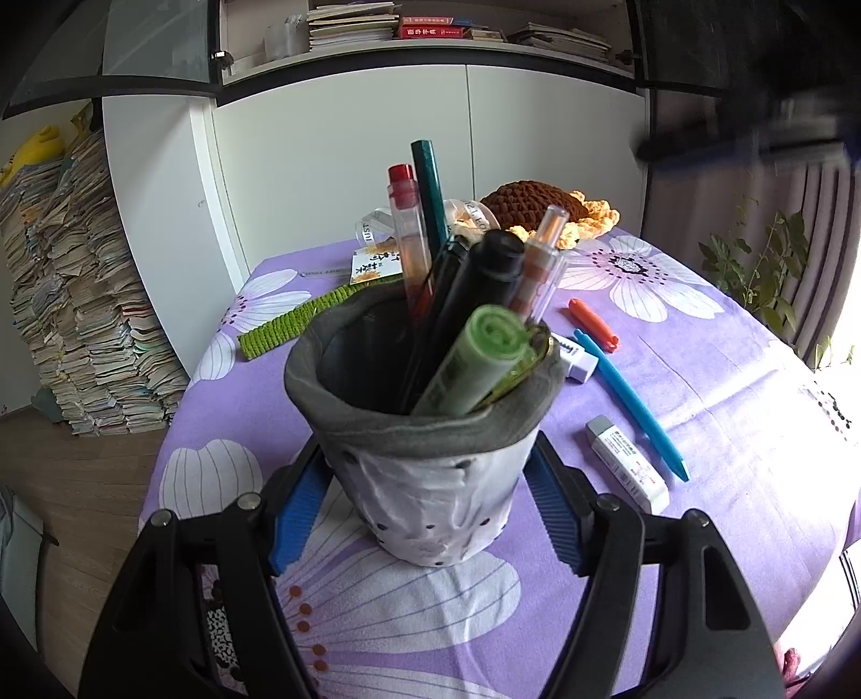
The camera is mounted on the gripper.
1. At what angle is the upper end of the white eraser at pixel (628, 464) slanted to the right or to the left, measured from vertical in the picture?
Left by 39°
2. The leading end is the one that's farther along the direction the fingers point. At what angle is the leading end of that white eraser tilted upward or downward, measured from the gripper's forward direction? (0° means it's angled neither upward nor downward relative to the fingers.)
Up by 25°
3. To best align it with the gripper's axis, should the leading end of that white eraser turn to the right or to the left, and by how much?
Turn it right by 24°
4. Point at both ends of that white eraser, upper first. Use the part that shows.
(591, 419) and (663, 510)
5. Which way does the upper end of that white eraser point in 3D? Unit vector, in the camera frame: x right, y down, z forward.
(-0.38, -0.60, 0.70)
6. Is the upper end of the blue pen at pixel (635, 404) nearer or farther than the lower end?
Farther
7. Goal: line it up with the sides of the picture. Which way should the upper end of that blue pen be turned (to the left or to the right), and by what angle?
Turn it right by 36°
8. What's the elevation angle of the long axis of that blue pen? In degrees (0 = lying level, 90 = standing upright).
0°
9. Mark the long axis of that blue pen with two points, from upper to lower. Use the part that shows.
(576, 329) and (686, 482)
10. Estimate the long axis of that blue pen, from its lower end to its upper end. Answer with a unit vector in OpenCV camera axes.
(-0.16, -0.60, 0.79)
